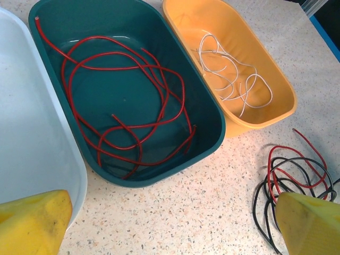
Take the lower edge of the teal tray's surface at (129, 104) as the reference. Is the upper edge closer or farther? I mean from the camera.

farther

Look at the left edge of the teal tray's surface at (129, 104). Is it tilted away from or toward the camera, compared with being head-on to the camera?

toward

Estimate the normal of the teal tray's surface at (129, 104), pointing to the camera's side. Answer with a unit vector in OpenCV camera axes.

[0.33, -0.42, -0.85]

